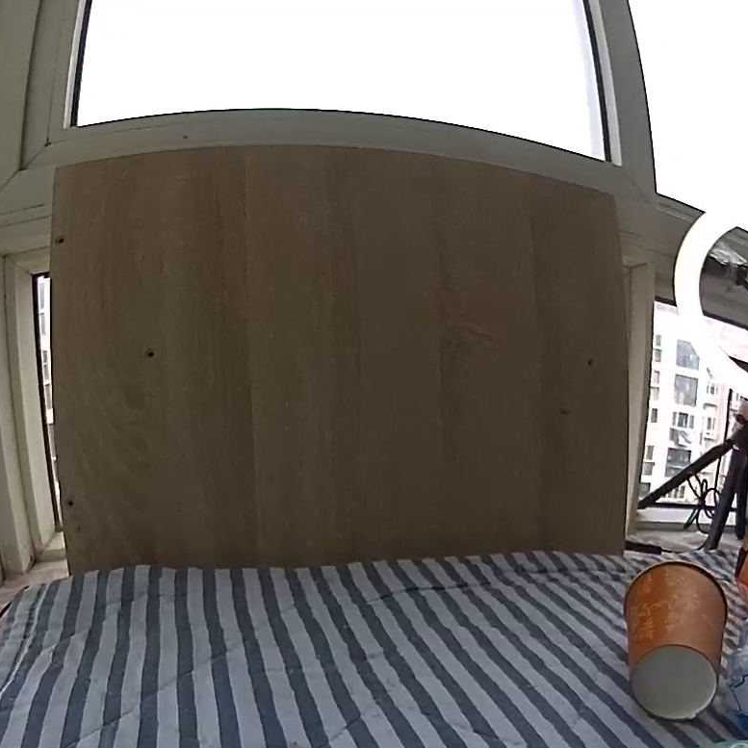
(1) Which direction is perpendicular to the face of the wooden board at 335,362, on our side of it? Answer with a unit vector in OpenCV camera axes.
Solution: [0.24, -0.11, -0.97]
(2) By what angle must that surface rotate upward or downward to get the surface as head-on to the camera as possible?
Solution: Turn it 8 degrees down.
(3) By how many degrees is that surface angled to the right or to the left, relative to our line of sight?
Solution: 10 degrees right.
